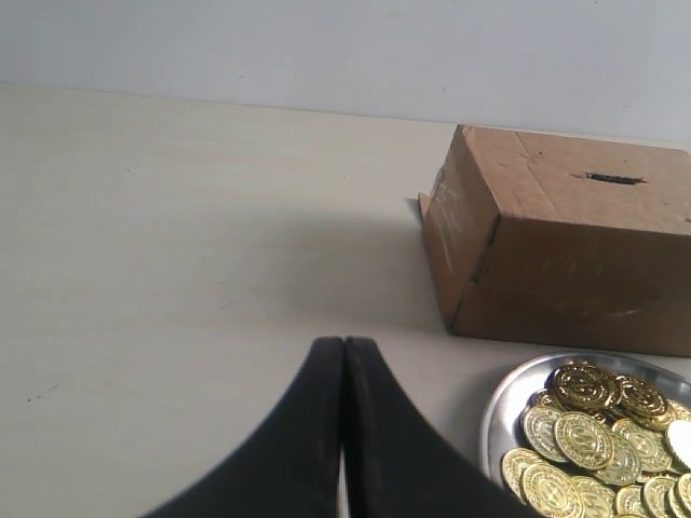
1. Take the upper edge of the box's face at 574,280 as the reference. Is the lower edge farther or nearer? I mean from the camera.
farther
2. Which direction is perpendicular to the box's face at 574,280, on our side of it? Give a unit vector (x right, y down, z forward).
x=0.02, y=0.62, z=-0.78
